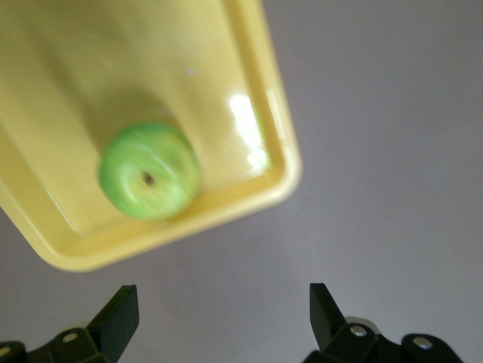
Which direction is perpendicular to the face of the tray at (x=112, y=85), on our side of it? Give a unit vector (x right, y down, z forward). [0.13, 0.37, -0.92]
